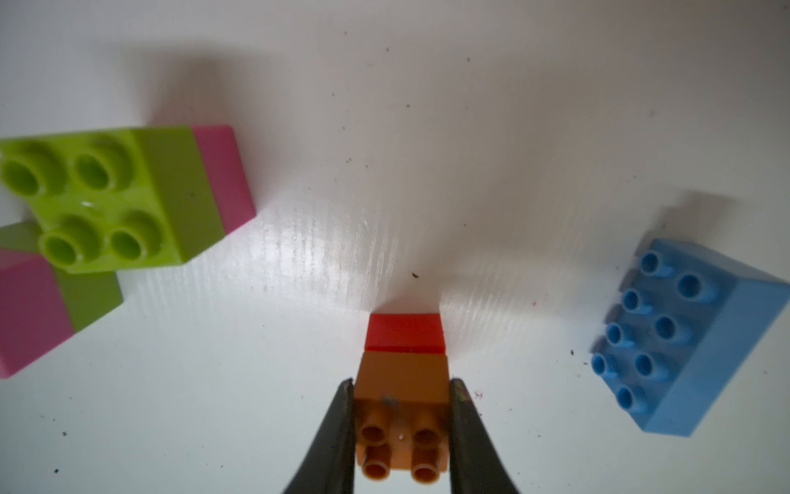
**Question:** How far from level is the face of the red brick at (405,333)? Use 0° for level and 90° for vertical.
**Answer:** 87 degrees

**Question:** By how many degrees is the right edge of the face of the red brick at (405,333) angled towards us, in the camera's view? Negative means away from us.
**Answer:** -3

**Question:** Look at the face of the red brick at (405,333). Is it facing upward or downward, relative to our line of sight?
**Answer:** up

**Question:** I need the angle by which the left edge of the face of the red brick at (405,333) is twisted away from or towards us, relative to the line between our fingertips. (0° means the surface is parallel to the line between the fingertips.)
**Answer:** 1 degree towards

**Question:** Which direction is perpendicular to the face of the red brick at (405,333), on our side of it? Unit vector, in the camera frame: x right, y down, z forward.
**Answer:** (0.02, -0.95, -0.32)

